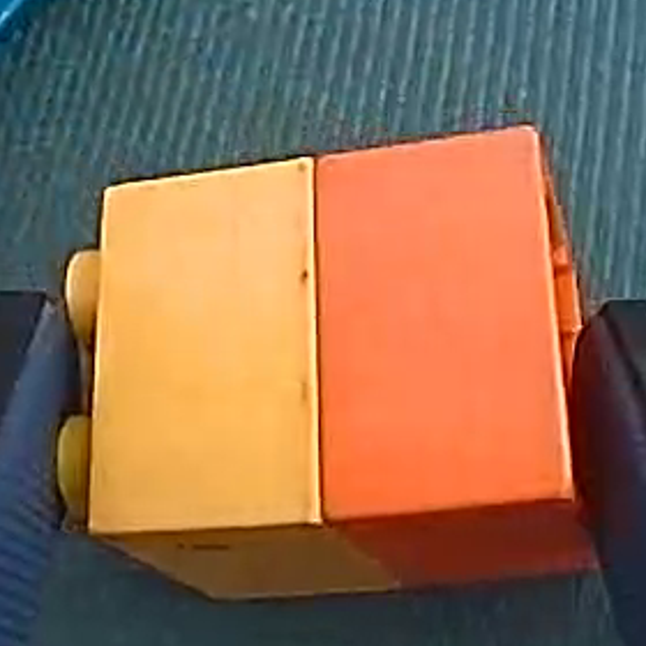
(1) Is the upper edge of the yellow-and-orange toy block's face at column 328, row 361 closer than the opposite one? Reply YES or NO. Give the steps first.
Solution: Normal (right, down, forward): [-0.22, -0.28, -0.93]
Result: NO
